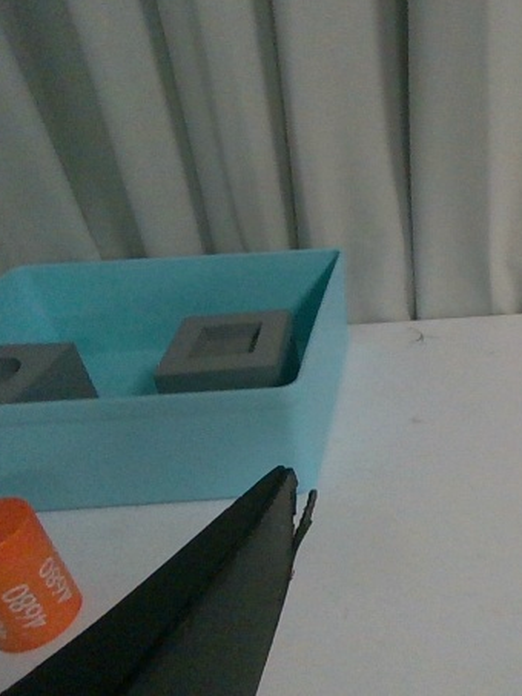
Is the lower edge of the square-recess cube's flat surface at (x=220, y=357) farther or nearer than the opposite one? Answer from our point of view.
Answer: nearer
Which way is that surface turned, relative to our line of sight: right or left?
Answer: left
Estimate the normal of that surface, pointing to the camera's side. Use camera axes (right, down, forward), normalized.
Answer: [-0.17, -0.83, -0.53]
